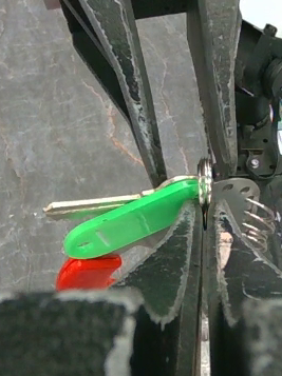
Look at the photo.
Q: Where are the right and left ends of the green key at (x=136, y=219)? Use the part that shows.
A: (x=200, y=184) and (x=67, y=256)
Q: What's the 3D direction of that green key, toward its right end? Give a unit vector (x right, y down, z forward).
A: [0.81, -0.45, -0.38]
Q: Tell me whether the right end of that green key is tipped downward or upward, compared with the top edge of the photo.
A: up
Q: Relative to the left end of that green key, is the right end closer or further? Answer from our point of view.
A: closer
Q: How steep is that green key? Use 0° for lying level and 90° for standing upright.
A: 33°
